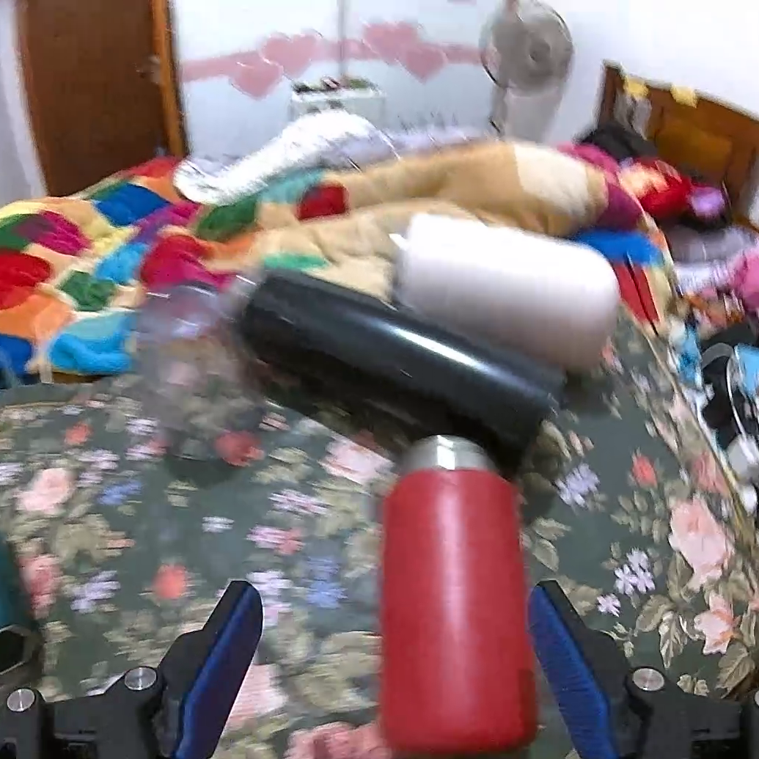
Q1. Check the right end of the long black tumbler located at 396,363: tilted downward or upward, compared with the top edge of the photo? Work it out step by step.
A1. Ends: right 546,429; left 244,306
Result: Down.

